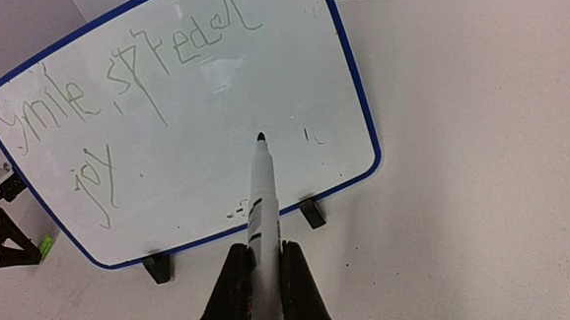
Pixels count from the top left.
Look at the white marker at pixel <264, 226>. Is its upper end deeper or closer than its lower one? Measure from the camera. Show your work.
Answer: Ends: upper <263, 133>; lower <265, 319>
Axis, lower to upper (right, down, forward): (-0.06, -0.64, 0.76)
Result: deeper
